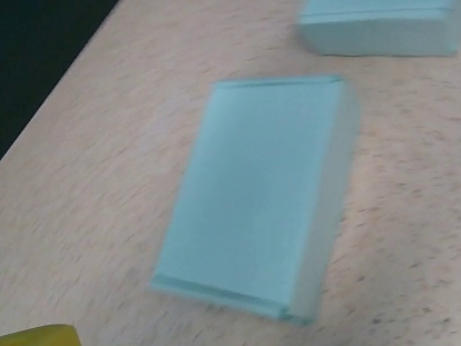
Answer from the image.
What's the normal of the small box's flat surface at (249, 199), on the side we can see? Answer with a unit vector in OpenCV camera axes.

[-0.53, -0.38, -0.76]

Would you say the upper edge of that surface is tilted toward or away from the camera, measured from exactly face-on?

Away

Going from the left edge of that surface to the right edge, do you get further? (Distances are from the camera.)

Nope

